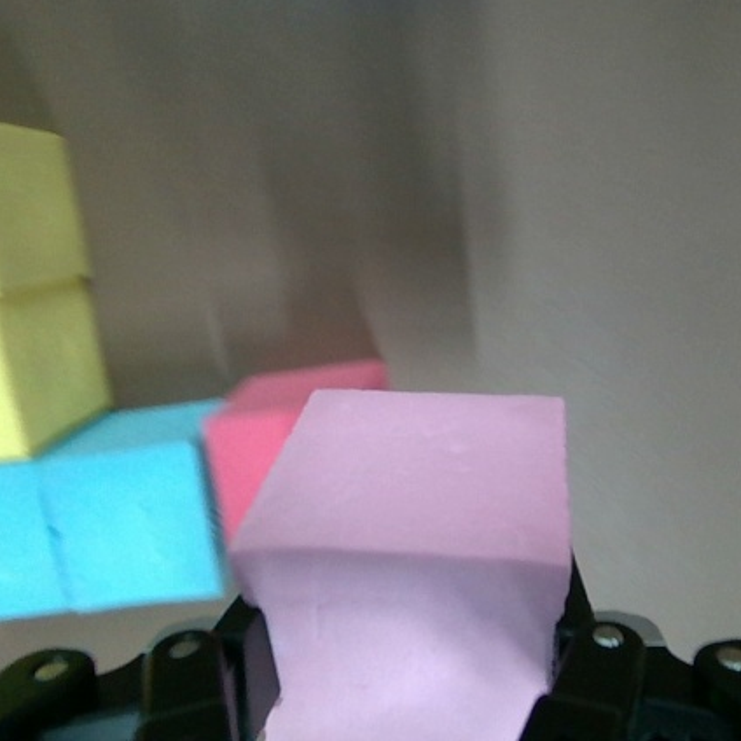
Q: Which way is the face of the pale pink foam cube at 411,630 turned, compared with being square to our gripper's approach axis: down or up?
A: Down
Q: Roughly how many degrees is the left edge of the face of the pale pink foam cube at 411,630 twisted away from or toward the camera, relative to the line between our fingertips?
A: 4° away
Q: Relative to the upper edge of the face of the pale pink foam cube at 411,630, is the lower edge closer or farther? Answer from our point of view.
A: Farther
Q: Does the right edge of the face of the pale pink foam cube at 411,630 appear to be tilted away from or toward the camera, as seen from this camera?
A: Toward
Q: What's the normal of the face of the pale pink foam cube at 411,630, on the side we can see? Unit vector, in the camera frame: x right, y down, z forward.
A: [-0.18, 0.45, -0.87]
